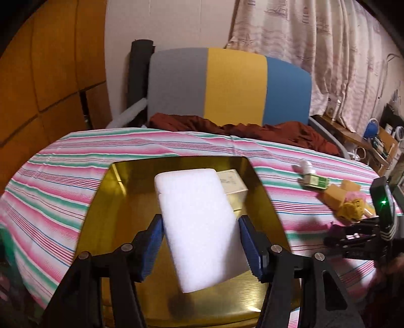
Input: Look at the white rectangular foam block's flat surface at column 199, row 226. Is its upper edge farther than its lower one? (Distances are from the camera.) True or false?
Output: True
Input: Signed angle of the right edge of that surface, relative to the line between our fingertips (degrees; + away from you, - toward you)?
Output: 6
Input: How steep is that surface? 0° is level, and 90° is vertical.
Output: 15 degrees
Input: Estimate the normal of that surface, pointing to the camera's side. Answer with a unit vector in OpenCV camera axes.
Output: x=0.12, y=-0.62, z=-0.78
